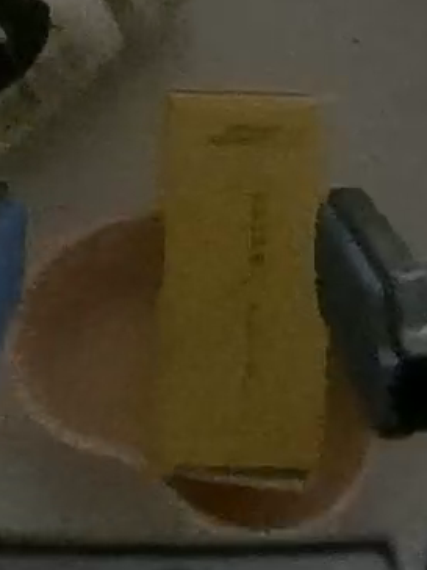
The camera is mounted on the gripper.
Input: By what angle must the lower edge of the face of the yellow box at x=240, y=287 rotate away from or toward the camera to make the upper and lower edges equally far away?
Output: turn it toward the camera by 6 degrees
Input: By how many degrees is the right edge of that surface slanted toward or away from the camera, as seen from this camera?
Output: toward the camera by 2 degrees
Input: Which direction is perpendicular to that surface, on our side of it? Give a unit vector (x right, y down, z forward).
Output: x=-0.06, y=0.11, z=-0.99
